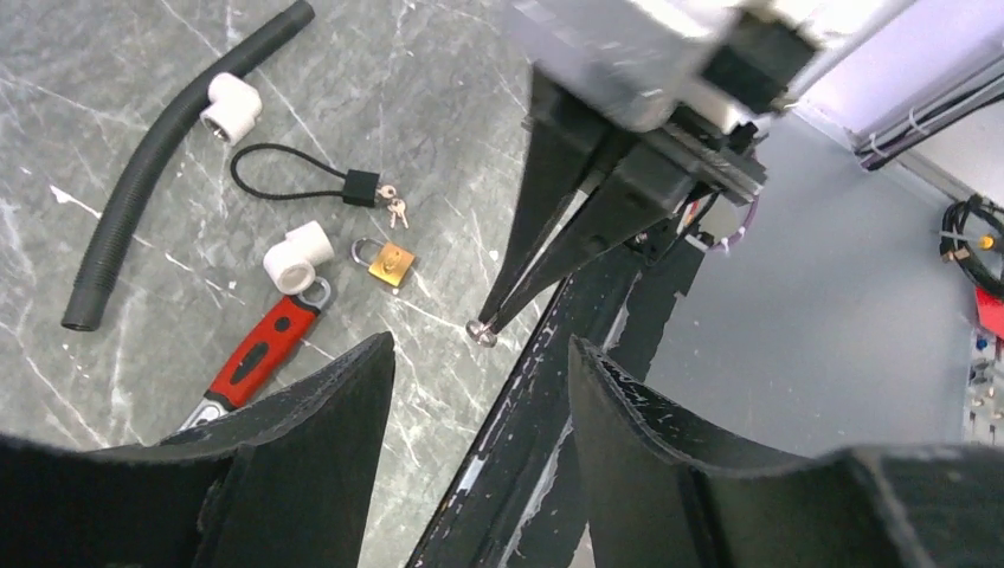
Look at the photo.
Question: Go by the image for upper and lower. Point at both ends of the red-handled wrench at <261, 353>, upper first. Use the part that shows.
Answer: <325, 280> and <189, 436>

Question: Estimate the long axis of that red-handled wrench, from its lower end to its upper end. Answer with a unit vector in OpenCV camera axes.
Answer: [0.51, -0.74, 0.43]

